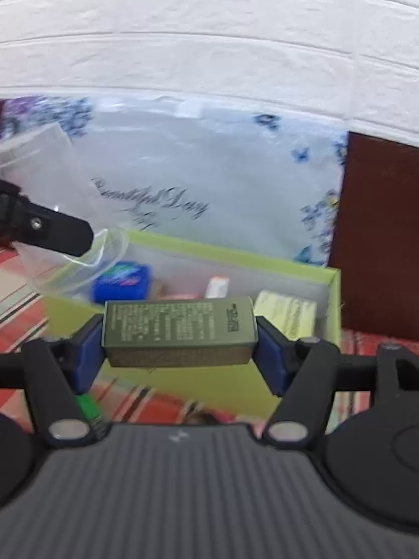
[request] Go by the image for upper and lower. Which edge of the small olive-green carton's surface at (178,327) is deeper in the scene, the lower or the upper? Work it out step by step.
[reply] Normal (right, down, forward): (0.02, -0.57, -0.82)
Result: Upper
